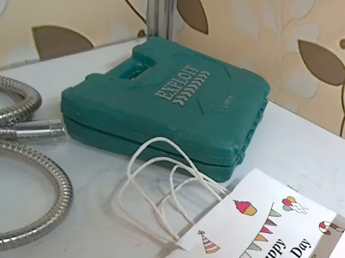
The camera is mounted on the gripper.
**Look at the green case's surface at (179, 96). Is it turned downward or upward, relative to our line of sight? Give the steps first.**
Normal (right, down, forward): (0.10, -0.85, -0.52)
Result: up

